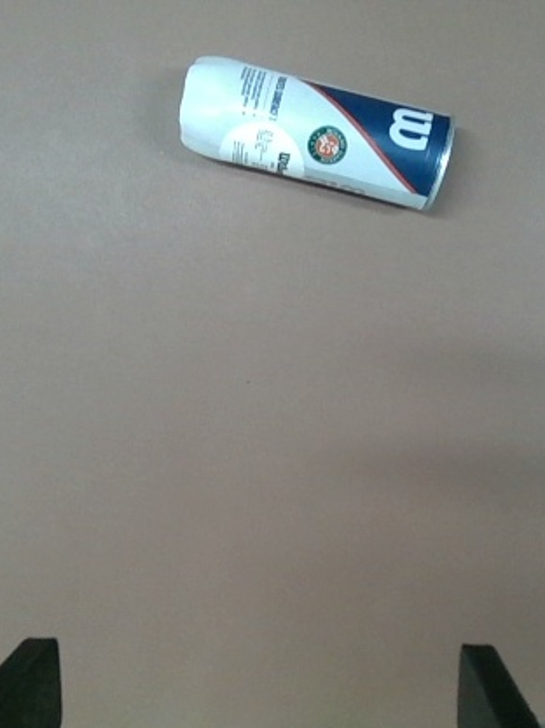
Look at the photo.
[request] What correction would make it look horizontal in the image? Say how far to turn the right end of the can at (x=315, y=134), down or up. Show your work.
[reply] Ends: right (x=445, y=170); left (x=182, y=97)
Result: turn it 15° up
